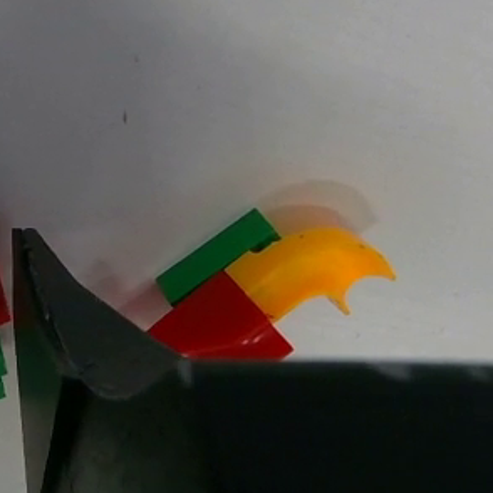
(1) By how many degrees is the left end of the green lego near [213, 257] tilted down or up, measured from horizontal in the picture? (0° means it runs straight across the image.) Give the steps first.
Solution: Ends: left [162, 292]; right [266, 221]
Result: 35° down
